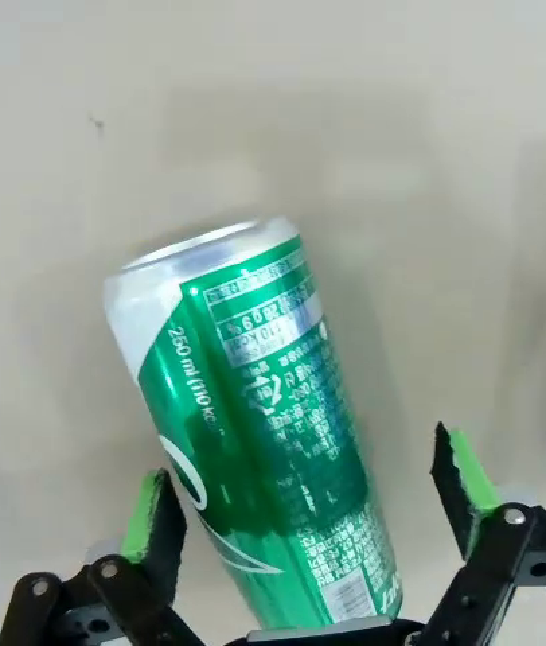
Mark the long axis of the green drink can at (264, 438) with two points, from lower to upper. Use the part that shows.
(347, 637) and (189, 237)

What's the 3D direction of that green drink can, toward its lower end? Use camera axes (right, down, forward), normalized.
x=0.32, y=0.92, z=0.21

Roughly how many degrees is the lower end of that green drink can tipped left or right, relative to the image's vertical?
22° right

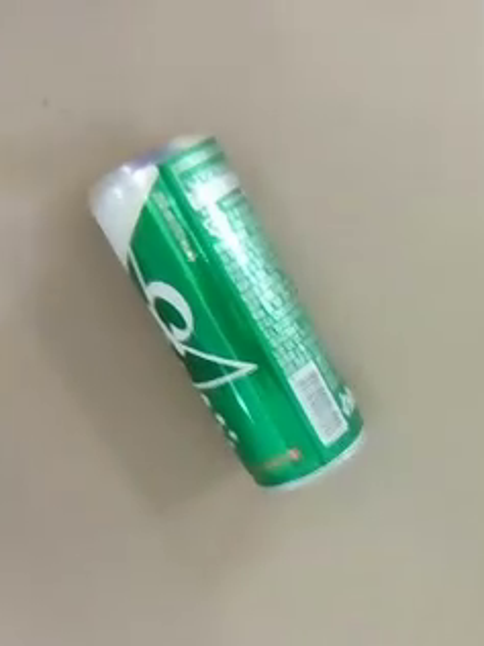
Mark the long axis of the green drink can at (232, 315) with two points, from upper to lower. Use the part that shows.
(147, 152) and (316, 477)

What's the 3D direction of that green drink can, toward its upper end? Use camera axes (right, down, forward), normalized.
x=-0.46, y=-0.88, z=-0.13

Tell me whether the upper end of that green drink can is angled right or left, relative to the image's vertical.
left

